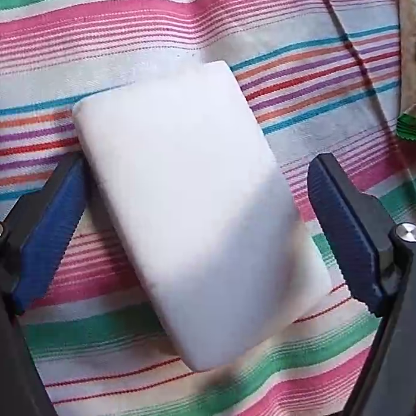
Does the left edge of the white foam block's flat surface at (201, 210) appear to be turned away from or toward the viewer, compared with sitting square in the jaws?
toward
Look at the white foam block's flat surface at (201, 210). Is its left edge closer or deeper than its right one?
closer
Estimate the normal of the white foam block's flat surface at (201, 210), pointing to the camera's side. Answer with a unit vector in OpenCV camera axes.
(0.27, -0.06, -0.96)
